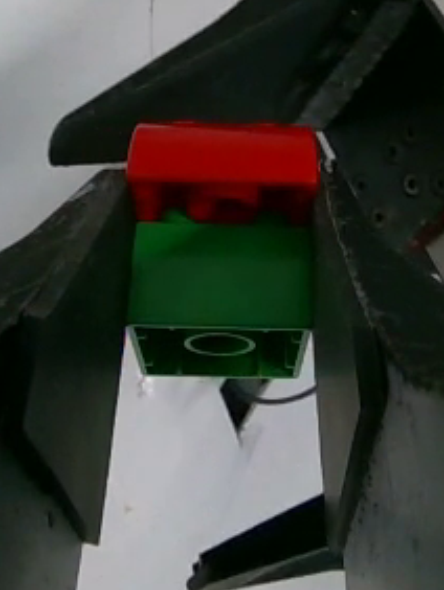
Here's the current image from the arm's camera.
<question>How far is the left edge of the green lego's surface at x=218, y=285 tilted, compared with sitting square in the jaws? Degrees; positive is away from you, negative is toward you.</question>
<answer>-4</answer>
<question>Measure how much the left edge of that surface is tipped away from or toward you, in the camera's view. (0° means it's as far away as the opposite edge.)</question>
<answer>1 degree toward me</answer>
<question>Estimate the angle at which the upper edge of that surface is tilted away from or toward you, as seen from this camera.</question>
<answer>8 degrees away from me</answer>
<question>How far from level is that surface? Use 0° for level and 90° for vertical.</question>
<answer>49 degrees</answer>
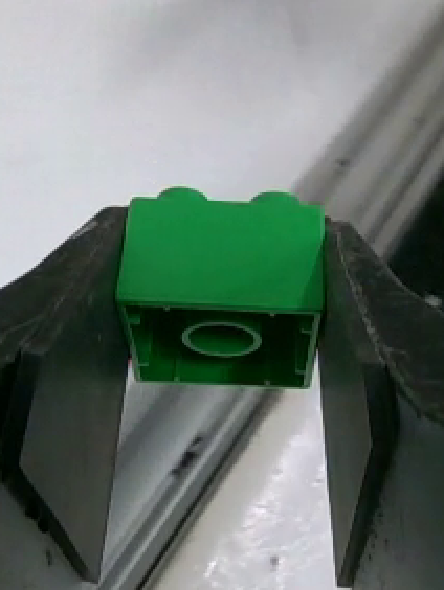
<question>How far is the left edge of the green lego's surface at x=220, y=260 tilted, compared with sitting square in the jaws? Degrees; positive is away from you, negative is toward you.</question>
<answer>0</answer>
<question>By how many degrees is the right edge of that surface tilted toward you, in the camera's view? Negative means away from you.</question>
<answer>3</answer>
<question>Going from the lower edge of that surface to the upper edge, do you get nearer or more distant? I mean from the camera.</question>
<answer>more distant</answer>
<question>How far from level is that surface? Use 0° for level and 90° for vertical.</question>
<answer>30 degrees</answer>
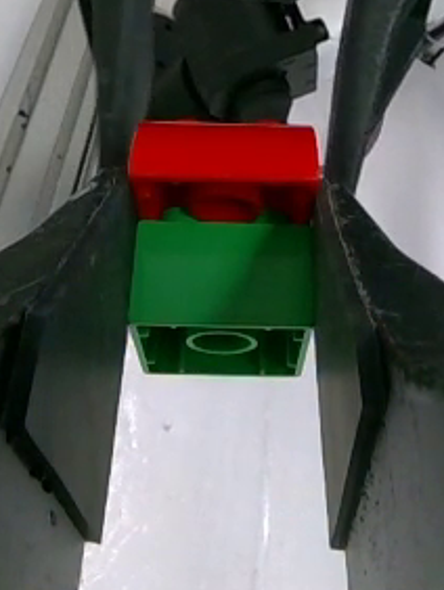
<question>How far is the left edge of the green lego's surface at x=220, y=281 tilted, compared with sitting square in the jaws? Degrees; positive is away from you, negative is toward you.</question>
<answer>-3</answer>
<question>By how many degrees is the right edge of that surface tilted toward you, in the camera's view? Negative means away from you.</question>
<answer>0</answer>
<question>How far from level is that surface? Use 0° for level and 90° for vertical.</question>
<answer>41 degrees</answer>
